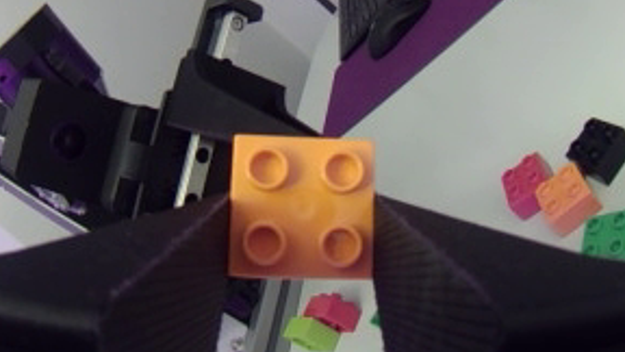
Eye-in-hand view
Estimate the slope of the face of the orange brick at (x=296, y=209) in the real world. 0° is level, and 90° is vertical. 69°
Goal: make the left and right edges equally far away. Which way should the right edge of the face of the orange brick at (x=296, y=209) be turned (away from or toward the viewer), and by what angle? turn it 4° away from the viewer
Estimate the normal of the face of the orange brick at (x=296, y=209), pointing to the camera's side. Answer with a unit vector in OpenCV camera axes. x=-0.04, y=0.03, z=-1.00
